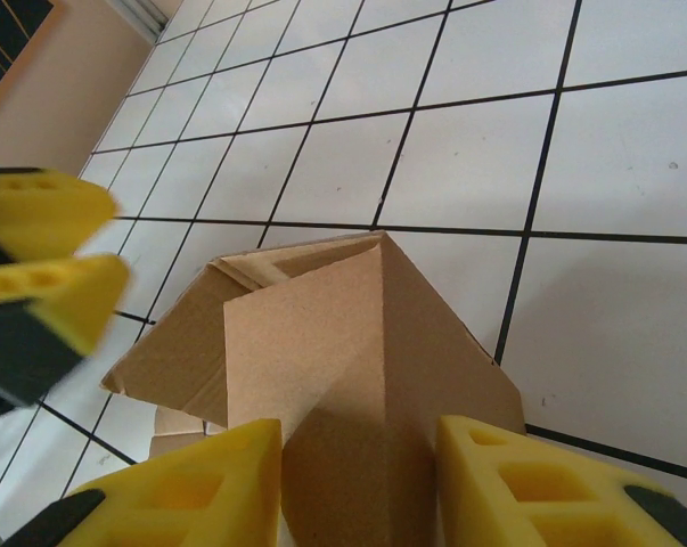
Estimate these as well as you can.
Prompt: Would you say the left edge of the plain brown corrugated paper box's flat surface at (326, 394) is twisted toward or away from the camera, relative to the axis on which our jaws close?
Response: Away from the camera.

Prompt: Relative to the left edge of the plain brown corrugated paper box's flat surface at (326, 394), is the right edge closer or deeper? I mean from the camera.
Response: Closer.

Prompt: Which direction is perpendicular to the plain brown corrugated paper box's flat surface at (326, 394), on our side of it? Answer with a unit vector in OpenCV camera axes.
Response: x=-0.58, y=-0.28, z=-0.77

